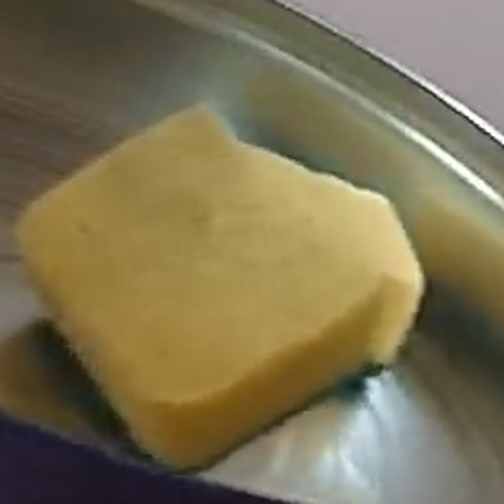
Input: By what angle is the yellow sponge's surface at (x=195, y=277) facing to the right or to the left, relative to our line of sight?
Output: to the left by 8°
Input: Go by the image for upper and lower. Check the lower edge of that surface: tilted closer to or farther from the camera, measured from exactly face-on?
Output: closer to the camera
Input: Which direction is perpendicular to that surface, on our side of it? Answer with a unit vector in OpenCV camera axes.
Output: x=-0.08, y=-0.62, z=-0.78
